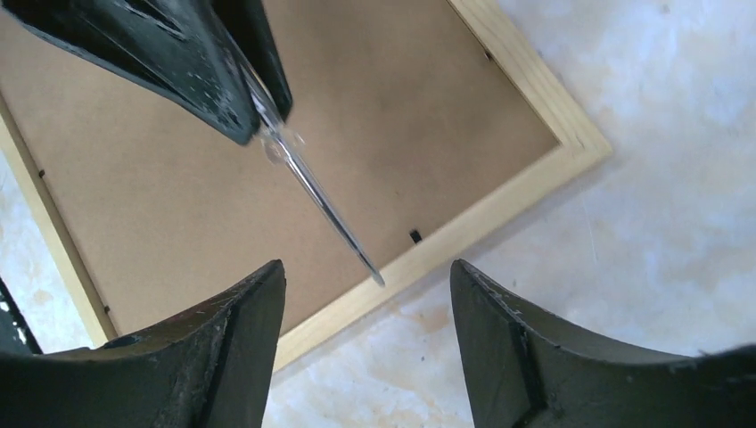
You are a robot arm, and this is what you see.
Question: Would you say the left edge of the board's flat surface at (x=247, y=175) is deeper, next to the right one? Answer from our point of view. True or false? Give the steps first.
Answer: Normal (right, down, forward): (-0.32, 0.00, -0.95)
Result: true

